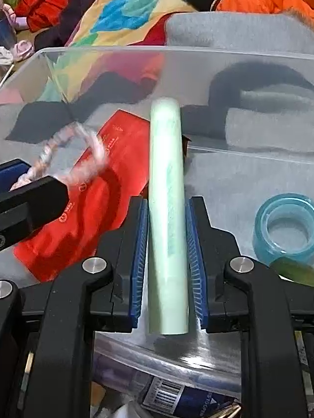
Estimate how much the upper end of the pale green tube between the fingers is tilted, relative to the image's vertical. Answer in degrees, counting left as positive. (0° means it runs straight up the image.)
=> 2
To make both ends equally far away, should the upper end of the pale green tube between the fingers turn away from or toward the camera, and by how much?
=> Turn it 19 degrees toward the camera
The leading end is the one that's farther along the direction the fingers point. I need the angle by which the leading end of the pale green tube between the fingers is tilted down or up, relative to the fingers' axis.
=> 43 degrees up
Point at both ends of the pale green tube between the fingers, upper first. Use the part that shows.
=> <163, 98> and <170, 335>
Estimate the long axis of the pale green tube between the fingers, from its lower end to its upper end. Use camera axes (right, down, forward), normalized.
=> [-0.01, -0.95, 0.31]
